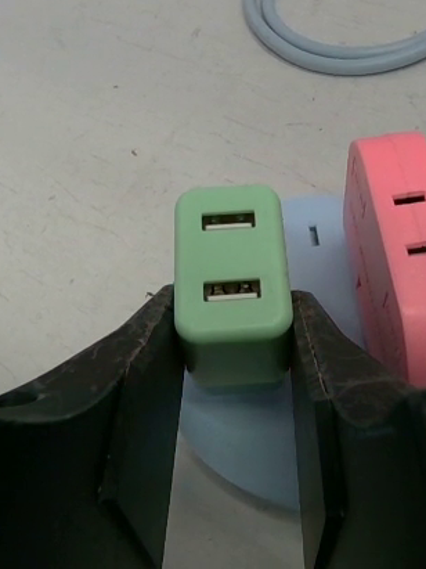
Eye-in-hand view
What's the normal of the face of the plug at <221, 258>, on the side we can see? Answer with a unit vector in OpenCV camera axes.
[-0.08, -0.42, -0.90]
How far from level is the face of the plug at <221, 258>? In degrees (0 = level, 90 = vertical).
10 degrees
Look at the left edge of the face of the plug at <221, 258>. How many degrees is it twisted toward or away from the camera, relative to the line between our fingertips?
0 degrees
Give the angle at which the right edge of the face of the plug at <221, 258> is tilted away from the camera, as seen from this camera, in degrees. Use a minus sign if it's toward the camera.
-4
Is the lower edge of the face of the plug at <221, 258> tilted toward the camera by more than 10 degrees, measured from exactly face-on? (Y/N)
Y
